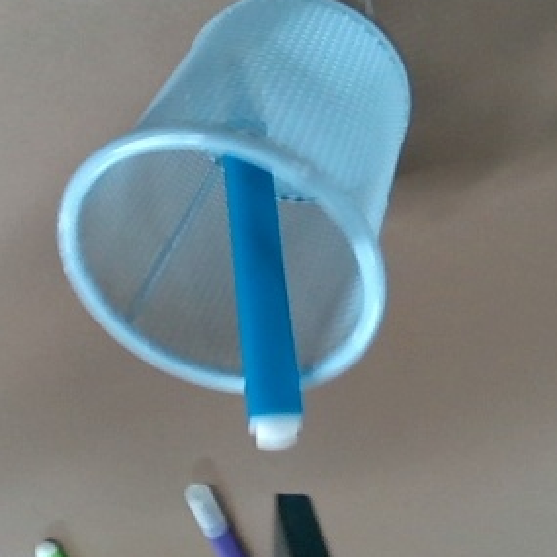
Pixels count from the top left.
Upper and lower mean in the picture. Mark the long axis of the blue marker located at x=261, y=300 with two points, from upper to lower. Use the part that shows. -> x=244, y=155 and x=278, y=449
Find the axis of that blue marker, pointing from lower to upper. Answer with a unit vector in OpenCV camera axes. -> [-0.11, -0.94, 0.31]
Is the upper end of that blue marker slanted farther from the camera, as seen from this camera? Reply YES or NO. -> YES
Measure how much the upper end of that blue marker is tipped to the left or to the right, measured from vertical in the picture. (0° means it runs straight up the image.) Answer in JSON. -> {"direction": "left", "degrees": 6}
